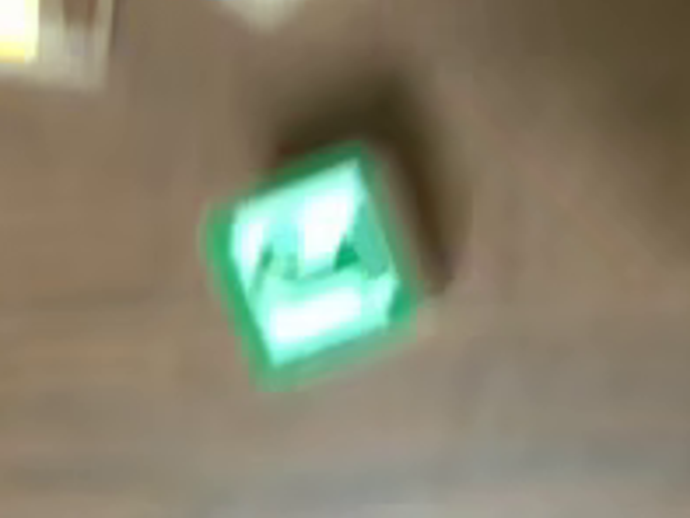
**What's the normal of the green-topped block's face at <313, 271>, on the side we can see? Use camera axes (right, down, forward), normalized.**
[-0.21, 0.01, -0.98]

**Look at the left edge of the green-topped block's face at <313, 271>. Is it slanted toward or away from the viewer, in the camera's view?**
Away

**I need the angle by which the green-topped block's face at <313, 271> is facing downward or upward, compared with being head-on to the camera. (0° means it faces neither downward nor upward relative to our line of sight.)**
Down by 1 degree

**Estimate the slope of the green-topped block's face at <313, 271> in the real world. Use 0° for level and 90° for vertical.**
0 degrees

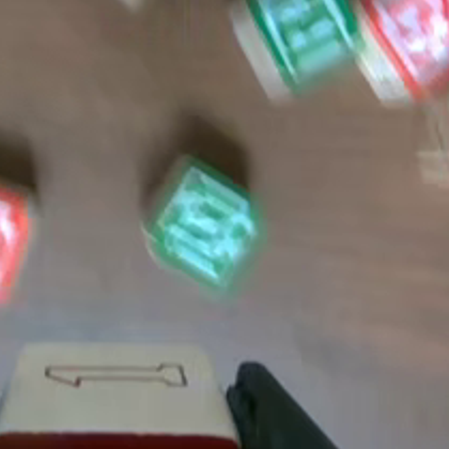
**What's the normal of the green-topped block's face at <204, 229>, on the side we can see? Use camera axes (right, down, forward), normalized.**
[0.15, 0.06, -0.99]

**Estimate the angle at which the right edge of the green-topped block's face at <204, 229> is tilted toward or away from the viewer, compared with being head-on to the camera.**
Away by 7 degrees

